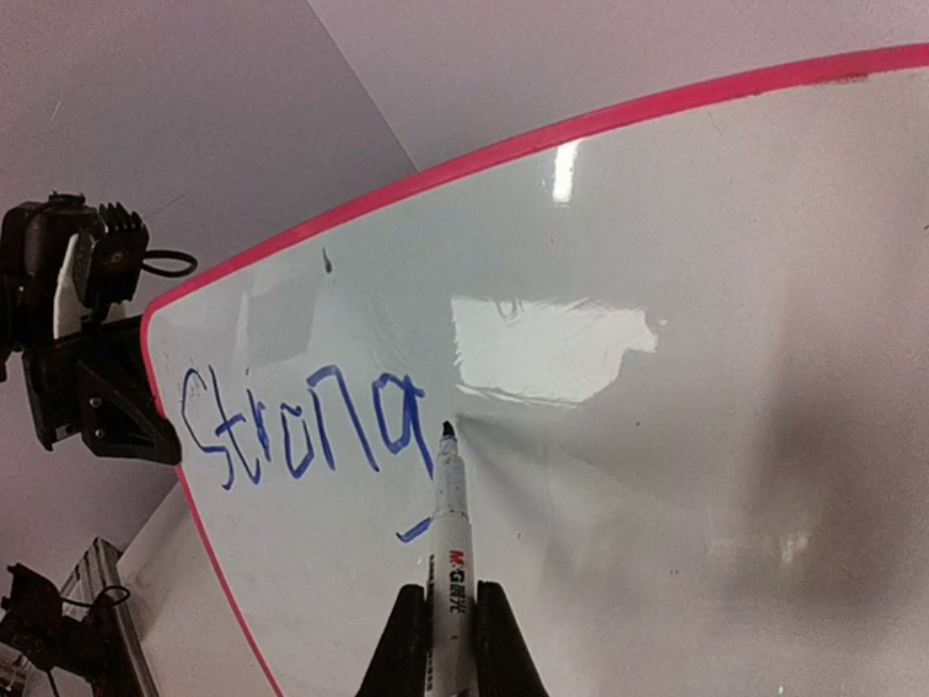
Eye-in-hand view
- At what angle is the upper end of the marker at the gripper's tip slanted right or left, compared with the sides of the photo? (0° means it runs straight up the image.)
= 0 degrees
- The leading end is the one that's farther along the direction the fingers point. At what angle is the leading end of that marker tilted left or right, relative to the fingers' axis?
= 0 degrees
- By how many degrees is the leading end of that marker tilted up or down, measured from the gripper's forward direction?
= 7 degrees down
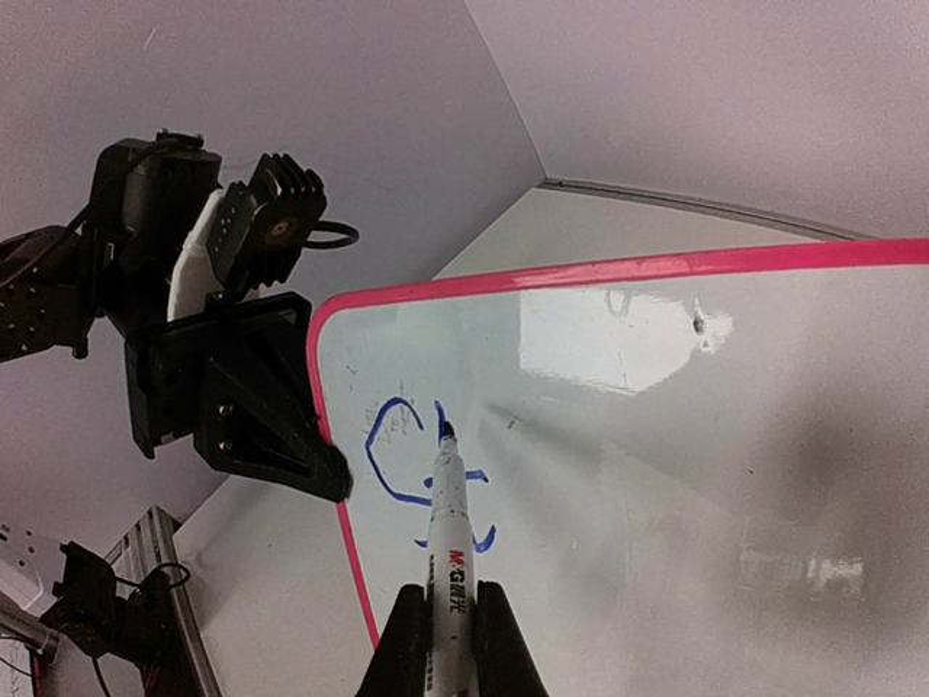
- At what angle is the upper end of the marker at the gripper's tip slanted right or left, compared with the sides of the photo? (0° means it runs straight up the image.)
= 0 degrees
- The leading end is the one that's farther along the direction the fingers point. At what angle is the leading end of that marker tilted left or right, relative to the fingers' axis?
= 0 degrees
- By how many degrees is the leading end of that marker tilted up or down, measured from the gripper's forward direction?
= 1 degree up
